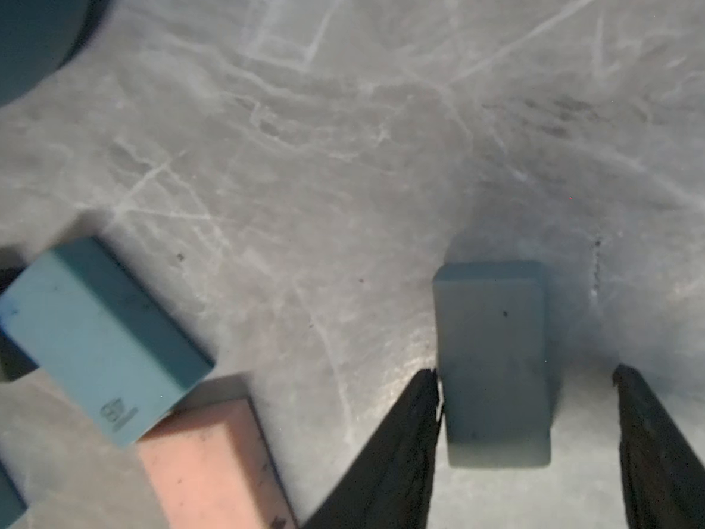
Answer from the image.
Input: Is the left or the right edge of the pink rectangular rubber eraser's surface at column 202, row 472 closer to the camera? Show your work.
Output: Normal (right, down, forward): x=-0.41, y=0.36, z=-0.83
Result: right
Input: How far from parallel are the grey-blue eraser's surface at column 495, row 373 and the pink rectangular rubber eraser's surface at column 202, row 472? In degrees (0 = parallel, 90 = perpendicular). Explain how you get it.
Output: Normal (right, down, forward): x=-0.38, y=0.28, z=-0.88
Other normal: x=-0.41, y=0.36, z=-0.83
Result: 6°
